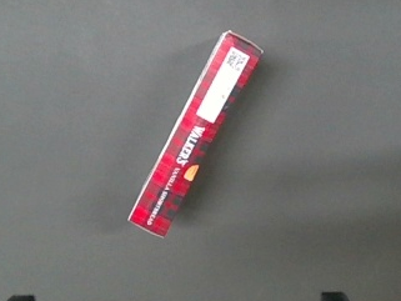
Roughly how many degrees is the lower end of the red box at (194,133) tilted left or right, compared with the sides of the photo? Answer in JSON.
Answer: {"direction": "left", "degrees": 28}
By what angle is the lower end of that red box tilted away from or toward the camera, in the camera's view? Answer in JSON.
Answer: {"direction": "away", "degrees": 13}
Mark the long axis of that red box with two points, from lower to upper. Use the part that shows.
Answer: (143,228) and (245,38)
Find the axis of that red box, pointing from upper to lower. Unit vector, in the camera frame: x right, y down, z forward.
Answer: [-0.46, 0.85, 0.24]
